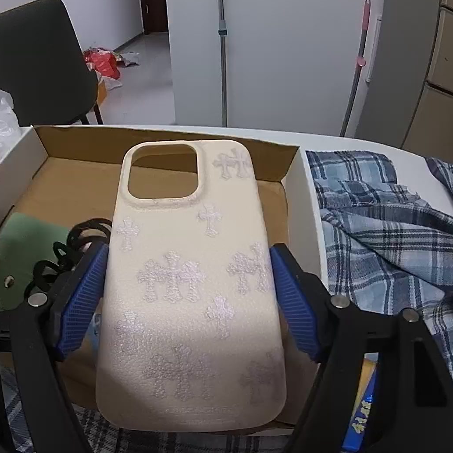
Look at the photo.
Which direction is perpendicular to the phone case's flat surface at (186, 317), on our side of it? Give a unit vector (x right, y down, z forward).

x=0.09, y=-0.52, z=-0.85

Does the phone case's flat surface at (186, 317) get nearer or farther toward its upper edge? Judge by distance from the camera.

Farther.

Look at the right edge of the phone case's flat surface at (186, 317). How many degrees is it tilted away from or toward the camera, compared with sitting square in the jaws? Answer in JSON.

{"direction": "toward", "degrees": 2}

